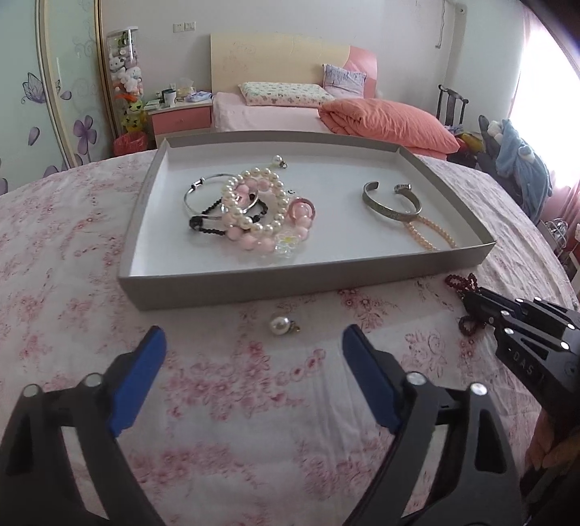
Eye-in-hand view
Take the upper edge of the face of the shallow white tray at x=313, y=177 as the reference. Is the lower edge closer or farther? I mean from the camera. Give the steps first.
Normal (right, down, forward): x=0.14, y=-0.63, z=-0.76
Result: Closer.

